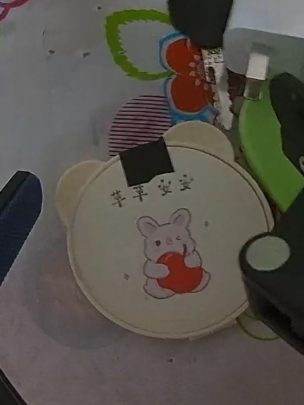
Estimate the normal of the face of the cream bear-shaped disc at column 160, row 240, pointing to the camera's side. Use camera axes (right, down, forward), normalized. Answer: x=-0.07, y=-0.06, z=-1.00
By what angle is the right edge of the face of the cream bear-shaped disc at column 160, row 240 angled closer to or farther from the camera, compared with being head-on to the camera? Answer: Closer by 3 degrees
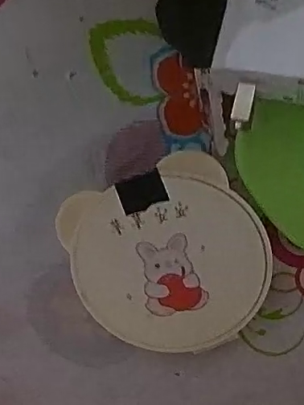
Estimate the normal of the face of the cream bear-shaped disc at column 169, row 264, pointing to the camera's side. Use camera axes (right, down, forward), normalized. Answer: x=-0.15, y=0.03, z=-0.99
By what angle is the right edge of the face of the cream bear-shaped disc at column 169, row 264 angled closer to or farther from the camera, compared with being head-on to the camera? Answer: Closer by 7 degrees
